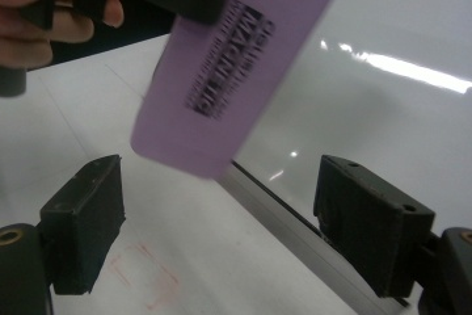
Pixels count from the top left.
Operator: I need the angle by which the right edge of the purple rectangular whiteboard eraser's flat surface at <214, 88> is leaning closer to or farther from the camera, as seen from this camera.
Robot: 0 degrees
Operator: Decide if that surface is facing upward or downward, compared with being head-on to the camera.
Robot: down
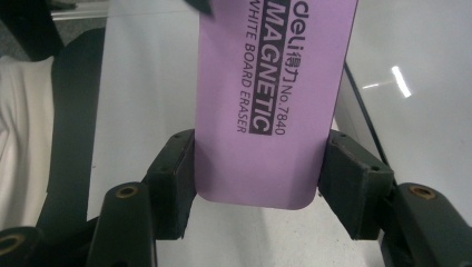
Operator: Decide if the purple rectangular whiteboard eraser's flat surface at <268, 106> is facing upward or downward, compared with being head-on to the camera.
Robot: down
